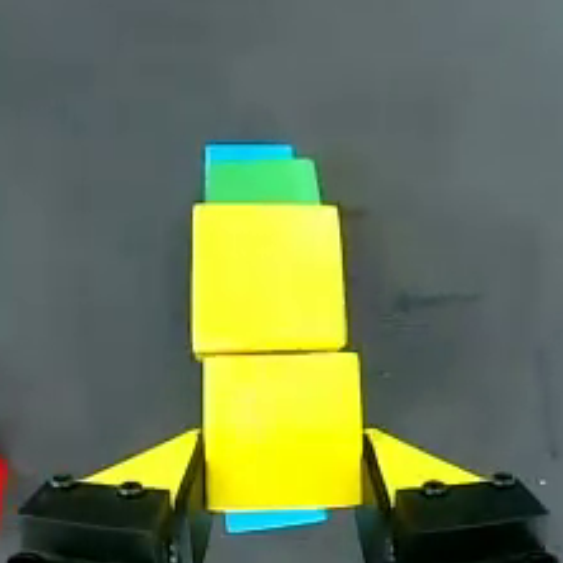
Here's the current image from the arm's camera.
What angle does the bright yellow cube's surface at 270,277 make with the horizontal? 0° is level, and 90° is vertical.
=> 2°
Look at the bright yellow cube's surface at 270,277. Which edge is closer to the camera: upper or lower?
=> lower
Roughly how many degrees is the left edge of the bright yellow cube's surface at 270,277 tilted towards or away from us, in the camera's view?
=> 3° towards
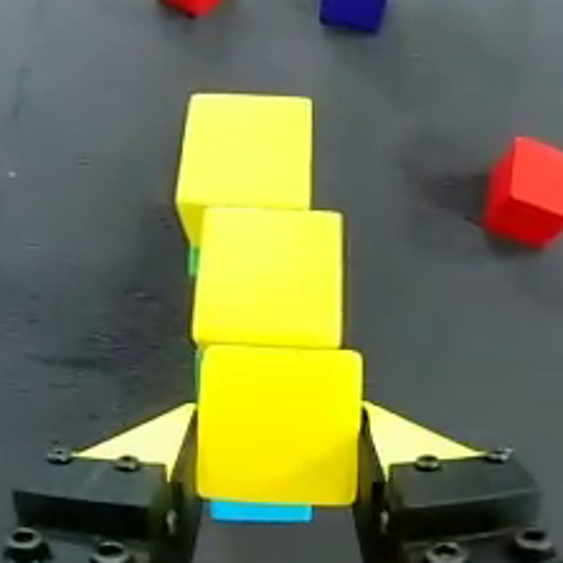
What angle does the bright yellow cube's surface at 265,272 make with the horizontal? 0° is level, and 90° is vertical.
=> 1°
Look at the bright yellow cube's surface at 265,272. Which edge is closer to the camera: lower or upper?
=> lower
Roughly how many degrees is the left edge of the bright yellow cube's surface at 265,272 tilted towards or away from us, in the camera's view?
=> 1° towards
